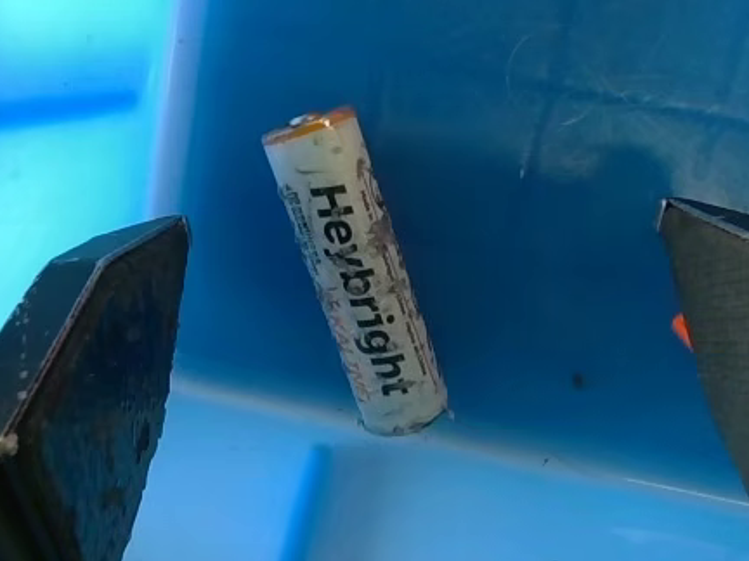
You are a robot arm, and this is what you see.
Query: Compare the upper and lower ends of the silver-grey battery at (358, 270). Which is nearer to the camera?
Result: upper
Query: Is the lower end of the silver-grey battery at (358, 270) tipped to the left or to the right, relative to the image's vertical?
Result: right
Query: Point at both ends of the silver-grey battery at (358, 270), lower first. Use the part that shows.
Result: (415, 430) and (303, 116)
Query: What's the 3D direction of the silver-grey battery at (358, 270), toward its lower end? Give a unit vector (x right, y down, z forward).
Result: [0.32, 0.91, 0.26]
